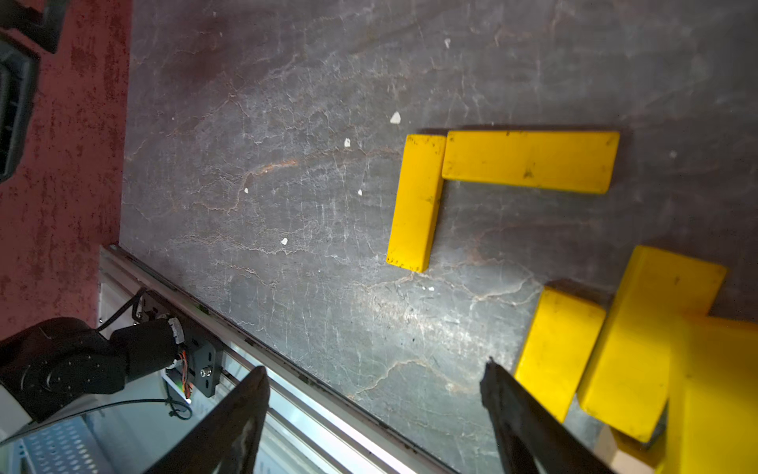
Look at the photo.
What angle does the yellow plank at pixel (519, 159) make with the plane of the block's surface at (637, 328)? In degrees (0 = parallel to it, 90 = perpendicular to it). 4°.
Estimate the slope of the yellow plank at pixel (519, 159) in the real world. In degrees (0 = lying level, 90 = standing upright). 1°.
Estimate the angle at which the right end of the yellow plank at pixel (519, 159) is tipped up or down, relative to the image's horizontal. 4° down.
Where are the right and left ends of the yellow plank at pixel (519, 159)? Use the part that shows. (614, 165) and (444, 154)
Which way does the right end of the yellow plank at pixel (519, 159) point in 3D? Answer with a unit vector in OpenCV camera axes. x=0.86, y=0.20, z=-0.47
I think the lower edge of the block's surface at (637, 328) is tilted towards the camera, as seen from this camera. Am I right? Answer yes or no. No.
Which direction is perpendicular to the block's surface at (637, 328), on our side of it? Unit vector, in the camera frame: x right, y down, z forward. x=-0.42, y=0.08, z=-0.90
